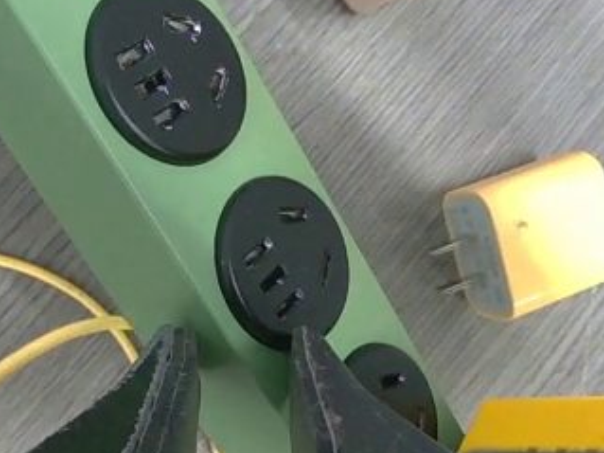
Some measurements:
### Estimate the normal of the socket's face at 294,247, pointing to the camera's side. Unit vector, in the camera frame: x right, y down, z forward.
x=0.65, y=-0.18, z=-0.74

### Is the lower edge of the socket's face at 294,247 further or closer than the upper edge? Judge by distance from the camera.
closer

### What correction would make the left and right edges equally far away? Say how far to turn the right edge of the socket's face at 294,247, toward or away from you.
turn it toward me by 40 degrees

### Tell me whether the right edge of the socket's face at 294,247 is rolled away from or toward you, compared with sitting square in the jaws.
away

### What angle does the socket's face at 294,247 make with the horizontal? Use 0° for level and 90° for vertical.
24 degrees

